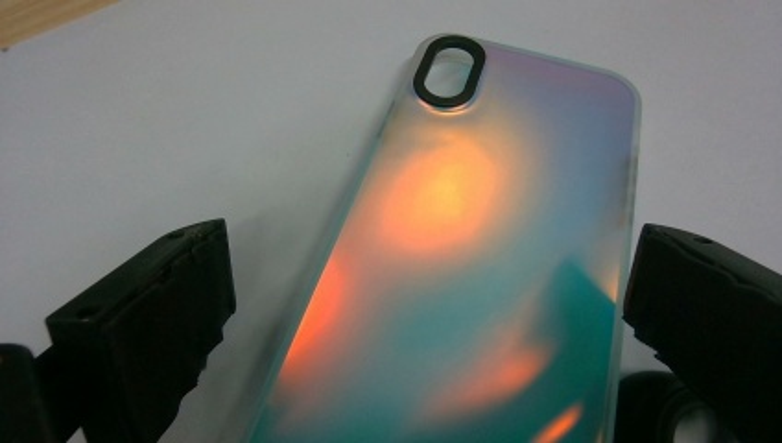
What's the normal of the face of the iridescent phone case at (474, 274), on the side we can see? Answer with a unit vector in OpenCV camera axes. x=0.00, y=-0.43, z=-0.90
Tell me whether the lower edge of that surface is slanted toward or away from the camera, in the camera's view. toward
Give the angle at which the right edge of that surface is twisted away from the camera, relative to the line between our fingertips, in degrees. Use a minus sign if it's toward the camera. 0
